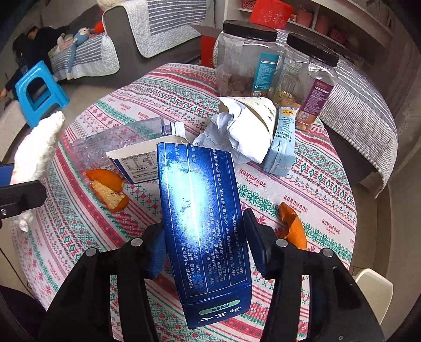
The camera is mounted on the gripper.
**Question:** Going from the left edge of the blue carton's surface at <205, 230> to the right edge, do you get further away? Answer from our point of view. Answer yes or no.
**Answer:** yes

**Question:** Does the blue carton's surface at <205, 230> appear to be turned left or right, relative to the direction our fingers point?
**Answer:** right

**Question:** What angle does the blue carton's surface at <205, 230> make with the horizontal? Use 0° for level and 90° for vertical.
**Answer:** 25 deg

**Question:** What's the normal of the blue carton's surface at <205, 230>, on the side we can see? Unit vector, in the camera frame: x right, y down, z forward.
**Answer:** x=0.41, y=-0.29, z=-0.86

